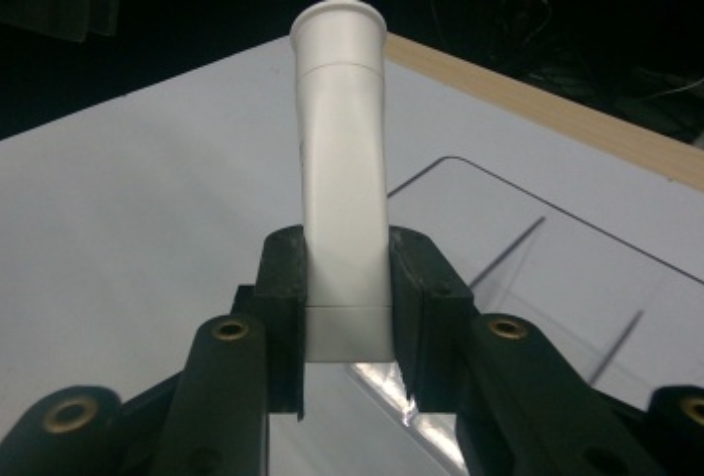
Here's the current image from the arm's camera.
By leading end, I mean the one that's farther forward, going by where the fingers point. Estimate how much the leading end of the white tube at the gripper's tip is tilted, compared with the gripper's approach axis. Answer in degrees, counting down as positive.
-63
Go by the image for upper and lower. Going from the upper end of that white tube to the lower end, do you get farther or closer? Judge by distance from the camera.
closer
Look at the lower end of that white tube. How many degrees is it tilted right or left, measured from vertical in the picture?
right by 2 degrees
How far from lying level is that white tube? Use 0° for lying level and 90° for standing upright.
35 degrees
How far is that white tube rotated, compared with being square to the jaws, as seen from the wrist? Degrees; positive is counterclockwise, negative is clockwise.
2
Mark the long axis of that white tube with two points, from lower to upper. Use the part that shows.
column 350, row 360 and column 334, row 1
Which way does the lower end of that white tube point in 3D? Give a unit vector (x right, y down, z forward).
(0.04, 0.99, -0.15)
